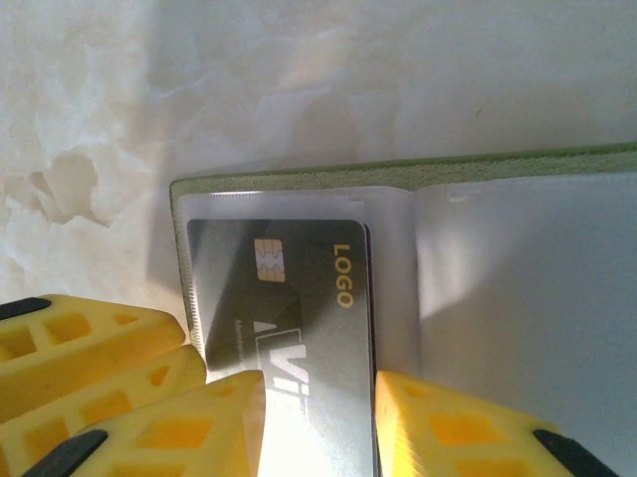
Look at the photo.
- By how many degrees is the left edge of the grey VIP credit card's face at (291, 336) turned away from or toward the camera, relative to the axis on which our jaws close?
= Away from the camera by 28°.
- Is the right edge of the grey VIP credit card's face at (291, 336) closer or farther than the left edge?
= Closer.
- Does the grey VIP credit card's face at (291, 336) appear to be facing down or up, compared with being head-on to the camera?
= Down.
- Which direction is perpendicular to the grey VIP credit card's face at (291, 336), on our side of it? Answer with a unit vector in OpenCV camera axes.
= (-0.46, 0.18, -0.87)
